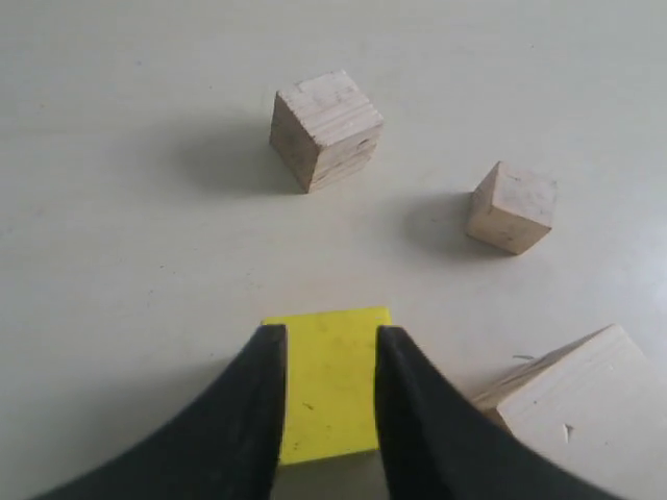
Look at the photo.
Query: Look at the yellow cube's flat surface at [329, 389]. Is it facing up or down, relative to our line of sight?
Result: Up
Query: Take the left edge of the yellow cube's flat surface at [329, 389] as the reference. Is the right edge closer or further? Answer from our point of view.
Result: Further
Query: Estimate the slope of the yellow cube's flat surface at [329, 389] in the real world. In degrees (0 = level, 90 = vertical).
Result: 0 degrees
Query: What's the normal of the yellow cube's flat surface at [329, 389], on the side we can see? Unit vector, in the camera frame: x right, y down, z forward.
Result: [0.20, -0.44, -0.88]
